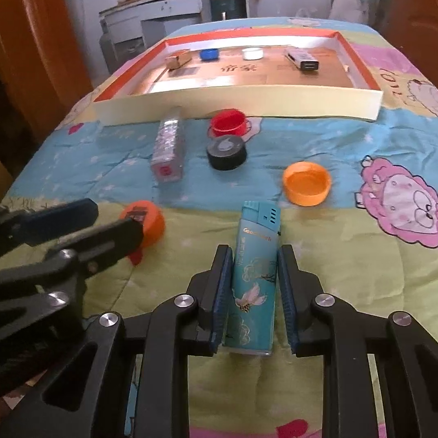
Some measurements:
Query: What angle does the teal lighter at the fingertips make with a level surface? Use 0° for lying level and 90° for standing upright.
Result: 6°.
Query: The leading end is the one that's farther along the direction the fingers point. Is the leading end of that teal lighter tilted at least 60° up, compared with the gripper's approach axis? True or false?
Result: False.
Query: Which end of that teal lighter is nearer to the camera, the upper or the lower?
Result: Lower.
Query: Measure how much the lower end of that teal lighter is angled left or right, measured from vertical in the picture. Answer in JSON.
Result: {"direction": "left", "degrees": 4}
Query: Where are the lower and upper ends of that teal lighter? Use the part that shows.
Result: (249, 354) and (259, 201)
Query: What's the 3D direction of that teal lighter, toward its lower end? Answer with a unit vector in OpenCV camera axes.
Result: (-0.14, 0.88, -0.45)
